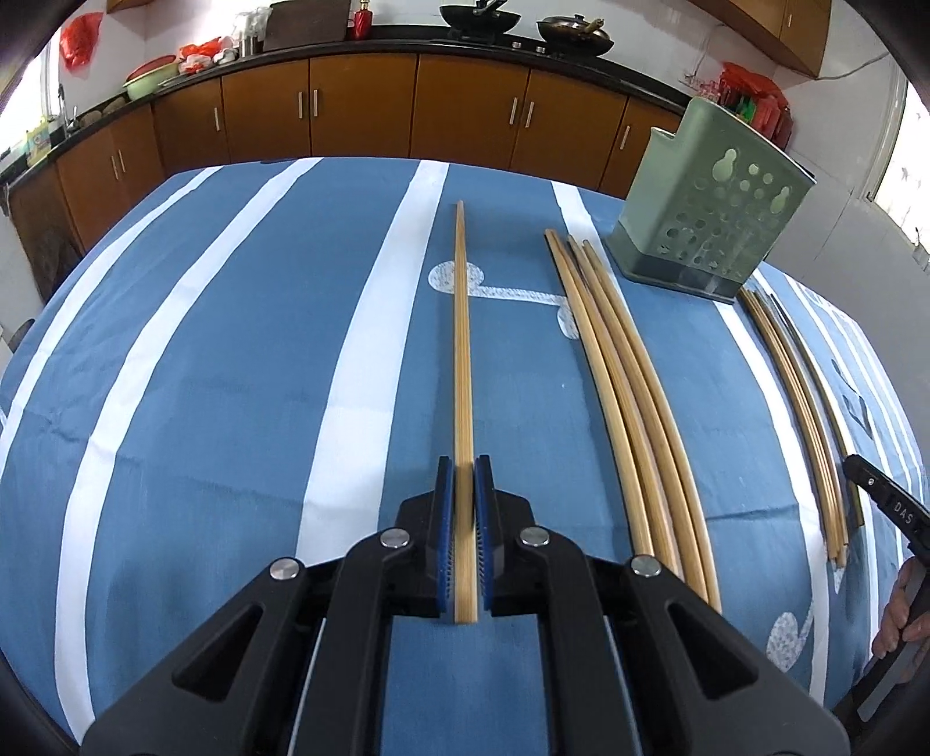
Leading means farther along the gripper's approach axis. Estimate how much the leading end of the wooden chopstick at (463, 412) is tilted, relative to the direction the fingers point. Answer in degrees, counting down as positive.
-37
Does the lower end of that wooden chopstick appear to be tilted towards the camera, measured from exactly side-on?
yes
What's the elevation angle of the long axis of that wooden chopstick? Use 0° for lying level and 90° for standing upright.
1°
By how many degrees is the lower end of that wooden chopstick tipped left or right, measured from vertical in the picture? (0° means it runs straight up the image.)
right by 1°
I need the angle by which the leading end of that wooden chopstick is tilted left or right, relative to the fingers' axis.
left by 1°
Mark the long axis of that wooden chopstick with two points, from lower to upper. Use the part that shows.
(468, 623) and (458, 200)
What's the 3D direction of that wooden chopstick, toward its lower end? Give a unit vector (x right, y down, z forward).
[0.02, 0.79, -0.61]
